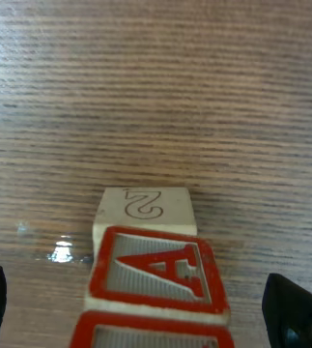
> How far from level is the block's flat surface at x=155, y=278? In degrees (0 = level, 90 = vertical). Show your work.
Normal (right, down, forward): [0.06, -0.93, -0.36]
Up: [0.01, 0.34, -0.94]
Result: 88 degrees
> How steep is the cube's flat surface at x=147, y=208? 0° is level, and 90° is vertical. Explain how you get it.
Normal (right, down, forward): [0.01, -0.93, -0.36]
Up: [0.01, 0.34, -0.94]
Result: 89 degrees
